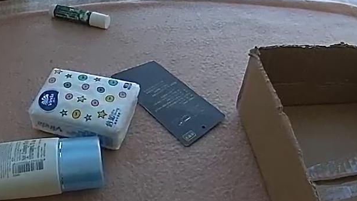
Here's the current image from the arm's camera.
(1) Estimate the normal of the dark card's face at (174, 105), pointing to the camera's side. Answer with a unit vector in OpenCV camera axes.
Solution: [0.12, -0.69, -0.71]
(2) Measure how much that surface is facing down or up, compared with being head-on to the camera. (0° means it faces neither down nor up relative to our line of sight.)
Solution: Up by 44 degrees.
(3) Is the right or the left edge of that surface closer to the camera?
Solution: The left edge.
